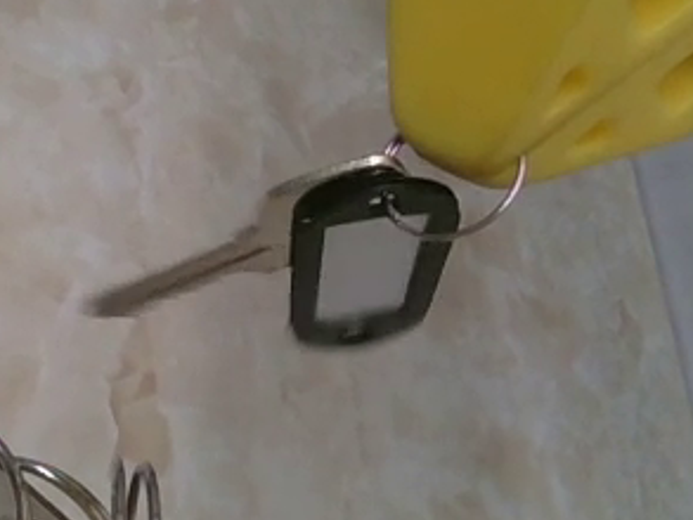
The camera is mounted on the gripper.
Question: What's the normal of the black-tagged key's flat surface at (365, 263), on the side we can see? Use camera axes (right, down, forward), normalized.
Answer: (0.20, 0.71, -0.67)

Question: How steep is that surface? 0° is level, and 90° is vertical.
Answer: 74°.

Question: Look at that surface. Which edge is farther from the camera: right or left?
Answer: Right.

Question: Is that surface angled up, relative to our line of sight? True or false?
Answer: False.

